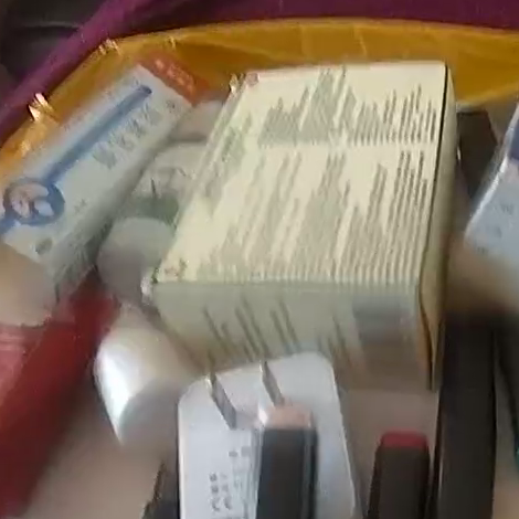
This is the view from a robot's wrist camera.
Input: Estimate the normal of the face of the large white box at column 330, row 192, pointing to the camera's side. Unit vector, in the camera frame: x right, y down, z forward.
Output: x=-0.28, y=-0.67, z=-0.69
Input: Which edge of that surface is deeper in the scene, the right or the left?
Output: left
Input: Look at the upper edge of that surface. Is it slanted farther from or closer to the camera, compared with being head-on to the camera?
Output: farther
